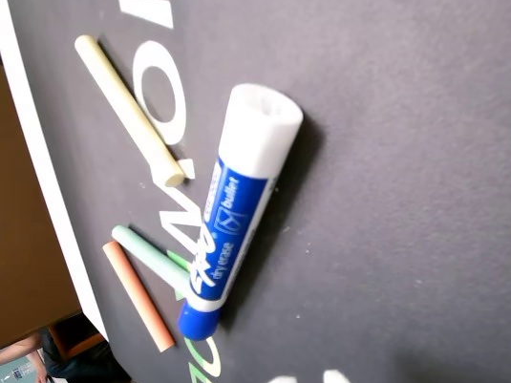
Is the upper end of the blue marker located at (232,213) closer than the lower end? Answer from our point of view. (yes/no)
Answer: Yes.
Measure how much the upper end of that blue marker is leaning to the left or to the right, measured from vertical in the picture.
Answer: To the right by 17 degrees.
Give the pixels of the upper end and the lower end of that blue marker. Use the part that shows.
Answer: (270,88) and (193,339)
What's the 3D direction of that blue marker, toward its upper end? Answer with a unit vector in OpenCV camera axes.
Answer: x=0.27, y=-0.75, z=-0.61
